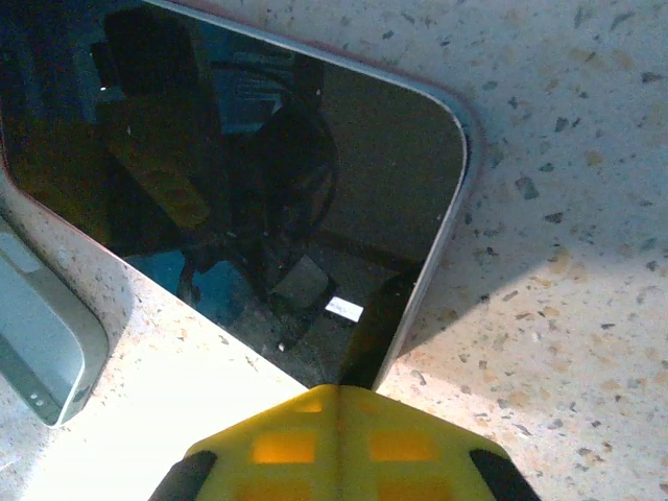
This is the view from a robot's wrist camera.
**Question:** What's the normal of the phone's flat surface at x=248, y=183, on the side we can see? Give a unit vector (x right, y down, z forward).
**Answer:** (-0.44, 0.25, -0.86)

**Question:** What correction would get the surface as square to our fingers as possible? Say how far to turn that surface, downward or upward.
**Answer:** turn it 10° downward

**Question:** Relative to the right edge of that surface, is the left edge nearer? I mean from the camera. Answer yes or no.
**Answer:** no

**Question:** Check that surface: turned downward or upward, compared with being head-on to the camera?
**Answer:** downward

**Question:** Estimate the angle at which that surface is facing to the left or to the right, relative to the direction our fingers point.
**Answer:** 26° to the left

